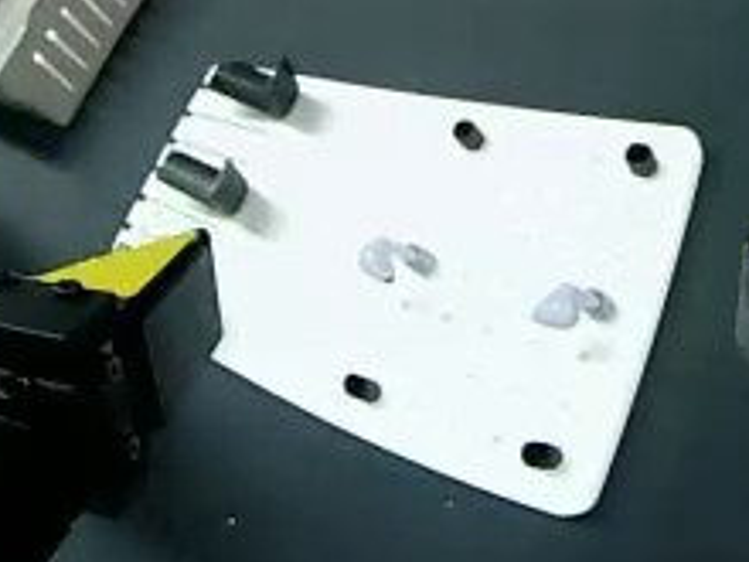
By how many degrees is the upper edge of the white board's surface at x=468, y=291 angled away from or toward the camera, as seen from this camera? 18° away.
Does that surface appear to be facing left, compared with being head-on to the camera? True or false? True.
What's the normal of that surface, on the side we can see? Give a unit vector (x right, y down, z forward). [-0.50, -0.31, -0.81]
